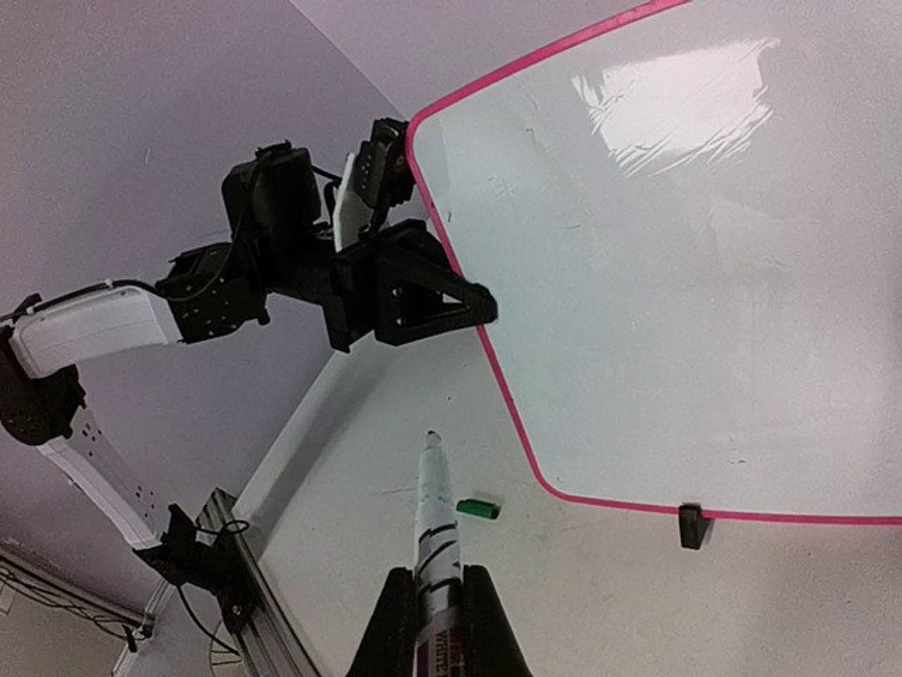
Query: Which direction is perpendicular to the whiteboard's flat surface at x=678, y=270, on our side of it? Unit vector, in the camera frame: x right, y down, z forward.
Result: [-0.59, 0.54, -0.60]
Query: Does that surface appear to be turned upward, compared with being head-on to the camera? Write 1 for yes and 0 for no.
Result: 0
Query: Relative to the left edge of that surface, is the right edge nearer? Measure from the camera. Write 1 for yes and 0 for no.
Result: 1
